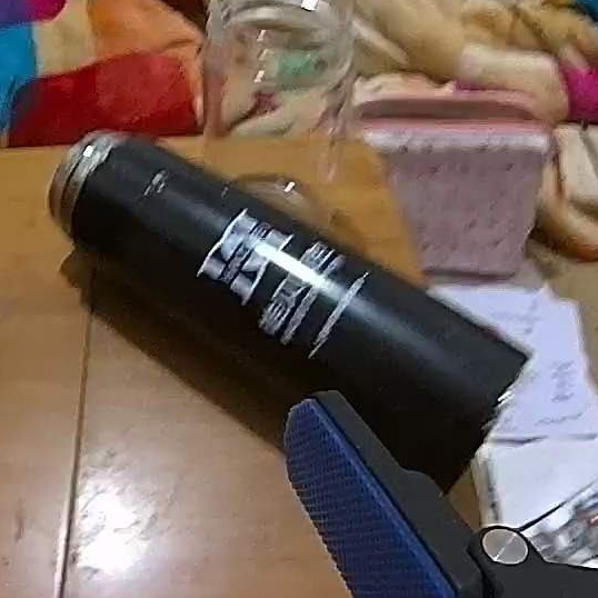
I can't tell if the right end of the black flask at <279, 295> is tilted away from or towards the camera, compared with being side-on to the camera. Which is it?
towards

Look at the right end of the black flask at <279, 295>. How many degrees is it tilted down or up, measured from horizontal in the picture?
down by 31°

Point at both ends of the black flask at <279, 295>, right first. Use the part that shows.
<492, 427> and <59, 167>

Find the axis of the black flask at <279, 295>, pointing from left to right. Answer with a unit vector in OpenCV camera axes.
[0.83, 0.48, -0.30]

